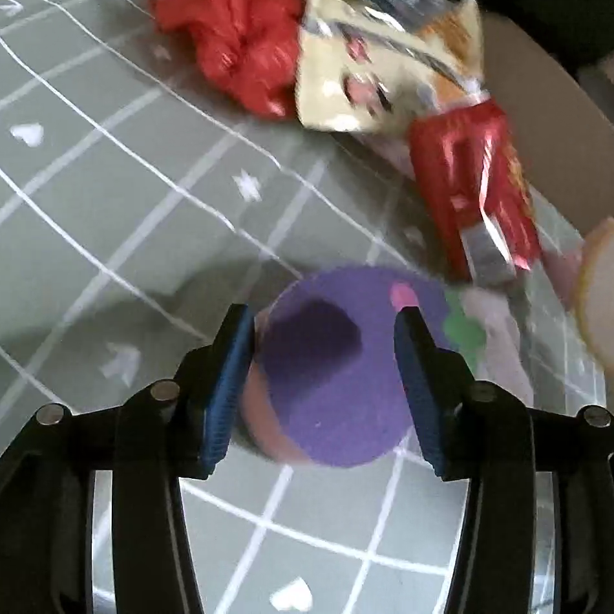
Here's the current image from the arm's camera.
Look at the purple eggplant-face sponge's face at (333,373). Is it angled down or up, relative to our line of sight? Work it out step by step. Normal (right, down, forward): x=0.46, y=-0.32, z=-0.83
Result: up
